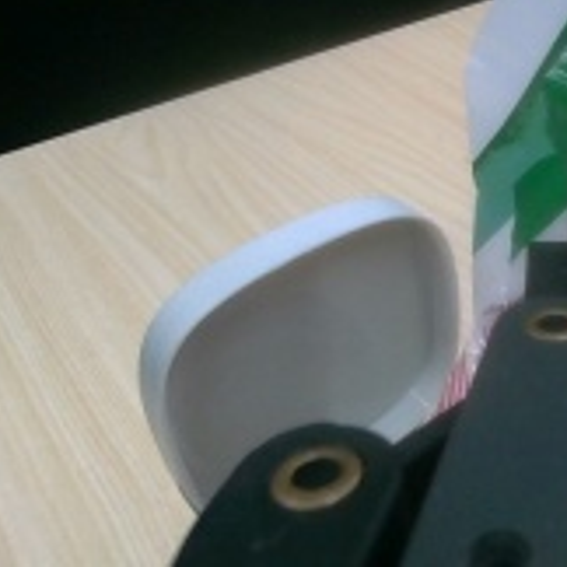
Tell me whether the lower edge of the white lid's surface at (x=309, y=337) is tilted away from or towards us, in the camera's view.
away
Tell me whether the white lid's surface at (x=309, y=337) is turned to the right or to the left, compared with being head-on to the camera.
right
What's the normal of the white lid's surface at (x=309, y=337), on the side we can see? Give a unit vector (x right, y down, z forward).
x=0.54, y=0.56, z=-0.63
